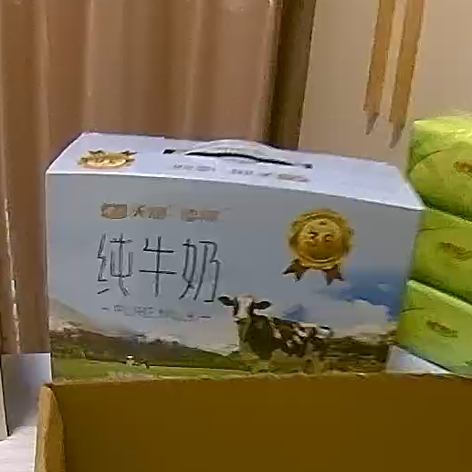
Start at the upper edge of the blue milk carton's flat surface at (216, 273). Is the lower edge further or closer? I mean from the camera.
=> further
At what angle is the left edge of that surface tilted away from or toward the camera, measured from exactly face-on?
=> 2° away from the camera
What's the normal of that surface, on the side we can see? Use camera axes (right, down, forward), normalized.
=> (-0.02, 0.32, -0.95)
